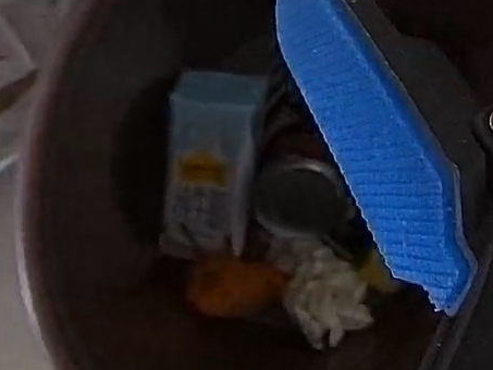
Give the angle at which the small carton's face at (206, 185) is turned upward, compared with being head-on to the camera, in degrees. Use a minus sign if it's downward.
-37
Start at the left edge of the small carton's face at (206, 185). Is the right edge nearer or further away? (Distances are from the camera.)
nearer
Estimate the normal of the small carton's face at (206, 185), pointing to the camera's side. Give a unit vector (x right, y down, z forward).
x=-0.16, y=0.60, z=-0.79
